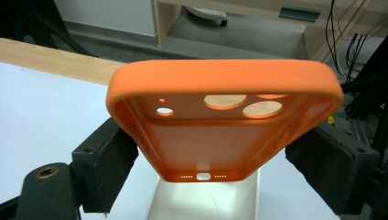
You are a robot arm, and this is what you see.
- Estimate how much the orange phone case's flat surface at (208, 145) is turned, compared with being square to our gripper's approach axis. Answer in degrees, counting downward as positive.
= 42
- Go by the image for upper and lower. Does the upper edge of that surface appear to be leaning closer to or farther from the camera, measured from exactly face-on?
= Closer to the camera
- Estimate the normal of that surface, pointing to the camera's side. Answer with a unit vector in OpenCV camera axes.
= (0.01, 0.87, -0.50)
